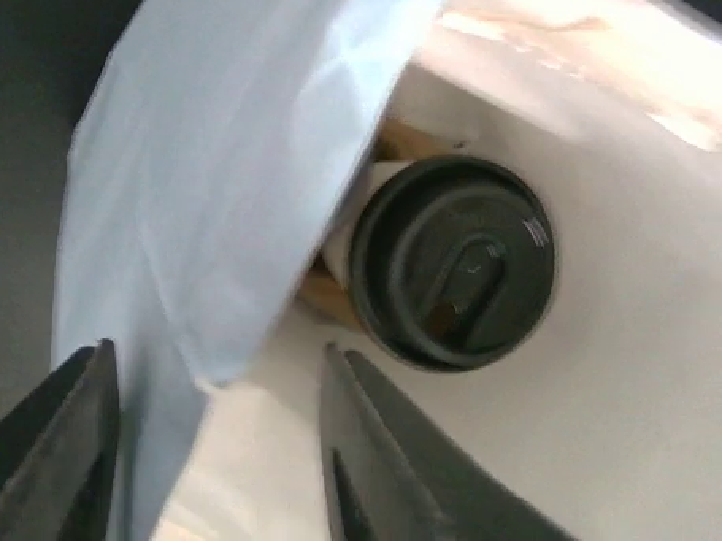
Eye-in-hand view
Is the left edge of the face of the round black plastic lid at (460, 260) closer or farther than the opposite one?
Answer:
closer
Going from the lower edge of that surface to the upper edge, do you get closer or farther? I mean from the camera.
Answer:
closer
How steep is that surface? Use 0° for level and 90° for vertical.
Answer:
9 deg
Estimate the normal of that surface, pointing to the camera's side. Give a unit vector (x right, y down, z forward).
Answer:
[0.36, 0.33, -0.87]
